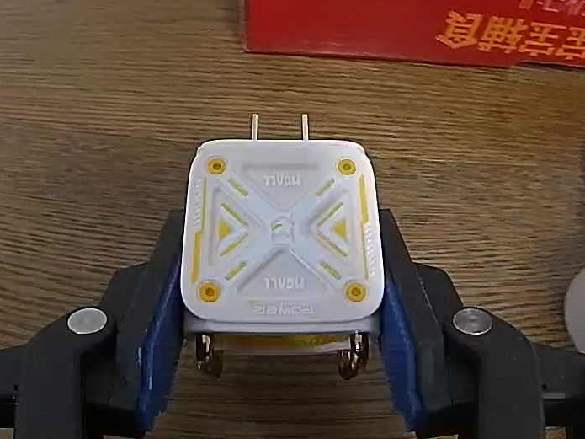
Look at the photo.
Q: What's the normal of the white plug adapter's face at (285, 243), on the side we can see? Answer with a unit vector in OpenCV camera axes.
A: (0.05, -0.37, -0.93)
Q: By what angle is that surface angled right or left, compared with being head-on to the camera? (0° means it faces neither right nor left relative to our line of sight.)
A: right by 3°
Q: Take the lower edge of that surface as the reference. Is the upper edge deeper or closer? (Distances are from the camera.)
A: deeper
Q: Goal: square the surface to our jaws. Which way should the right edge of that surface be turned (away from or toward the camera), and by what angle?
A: turn it toward the camera by 1°
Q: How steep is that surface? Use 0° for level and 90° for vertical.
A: 10°
